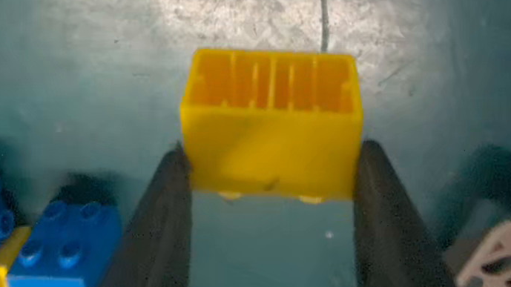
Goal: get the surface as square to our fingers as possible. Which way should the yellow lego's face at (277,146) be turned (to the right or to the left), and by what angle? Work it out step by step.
Normal (right, down, forward): x=-0.08, y=0.69, z=-0.72
Fingers: x=-0.01, y=-0.78, z=0.62
Result: Turn it 5° to the right
